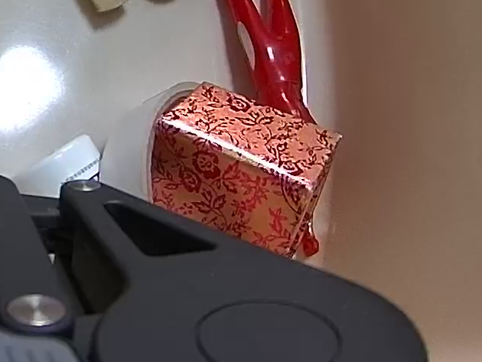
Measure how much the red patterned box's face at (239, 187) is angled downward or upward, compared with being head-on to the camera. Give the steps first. Normal (right, down, forward): x=-0.20, y=0.38, z=-0.90
Result: 23 degrees down
